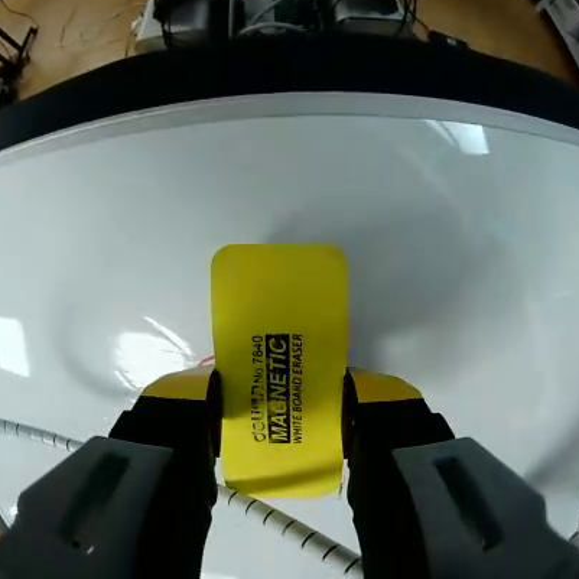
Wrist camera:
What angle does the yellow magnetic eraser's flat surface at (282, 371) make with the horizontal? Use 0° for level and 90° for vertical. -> 3°
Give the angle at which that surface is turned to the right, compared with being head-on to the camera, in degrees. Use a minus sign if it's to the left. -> -2
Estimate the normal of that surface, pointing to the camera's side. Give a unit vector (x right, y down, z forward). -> x=-0.01, y=0.01, z=-1.00
